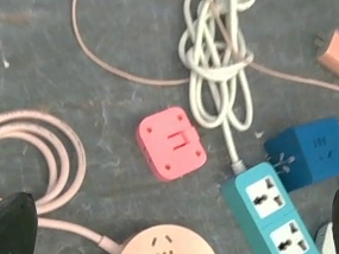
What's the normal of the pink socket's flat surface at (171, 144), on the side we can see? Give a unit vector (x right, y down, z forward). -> (0.33, -0.31, -0.89)
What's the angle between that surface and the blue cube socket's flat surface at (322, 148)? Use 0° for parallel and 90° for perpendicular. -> 1°
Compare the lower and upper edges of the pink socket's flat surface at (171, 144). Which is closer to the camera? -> the lower edge
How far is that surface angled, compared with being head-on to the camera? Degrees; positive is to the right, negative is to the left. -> 21
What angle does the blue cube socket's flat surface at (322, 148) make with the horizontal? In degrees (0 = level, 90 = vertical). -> 0°
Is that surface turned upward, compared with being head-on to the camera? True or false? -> true
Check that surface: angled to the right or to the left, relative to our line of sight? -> to the right
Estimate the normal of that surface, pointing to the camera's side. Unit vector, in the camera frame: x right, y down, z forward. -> (0.34, -0.32, -0.88)
